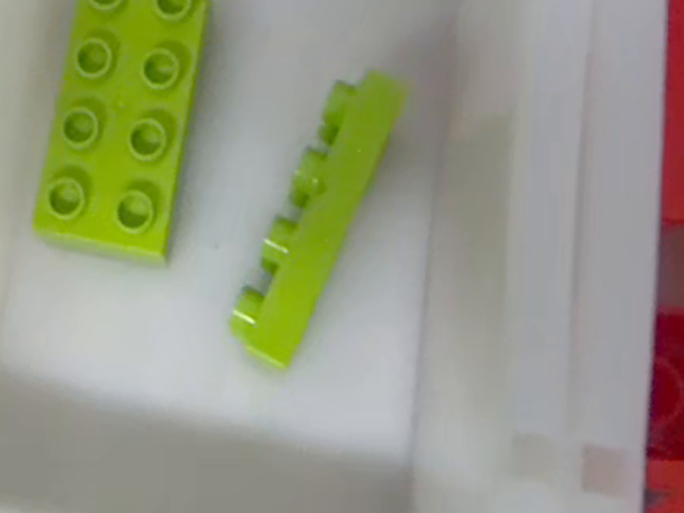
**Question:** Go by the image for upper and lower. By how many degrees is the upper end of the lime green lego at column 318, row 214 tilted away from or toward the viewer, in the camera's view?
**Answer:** 2 degrees away

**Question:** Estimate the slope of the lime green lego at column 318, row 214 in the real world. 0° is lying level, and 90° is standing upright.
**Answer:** 9 degrees

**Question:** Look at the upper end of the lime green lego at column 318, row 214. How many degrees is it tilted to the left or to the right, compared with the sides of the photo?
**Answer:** 22 degrees right

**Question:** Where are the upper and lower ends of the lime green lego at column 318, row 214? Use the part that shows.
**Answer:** column 378, row 70 and column 260, row 358

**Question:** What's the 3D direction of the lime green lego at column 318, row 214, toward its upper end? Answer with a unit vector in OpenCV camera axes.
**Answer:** x=0.40, y=-0.92, z=0.01

